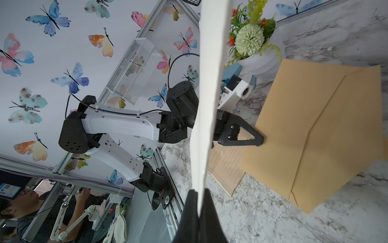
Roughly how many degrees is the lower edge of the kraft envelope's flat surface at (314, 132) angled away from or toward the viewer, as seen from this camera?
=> 5° toward the viewer.
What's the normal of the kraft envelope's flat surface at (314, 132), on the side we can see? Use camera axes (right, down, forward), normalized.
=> (-0.72, -0.15, -0.68)
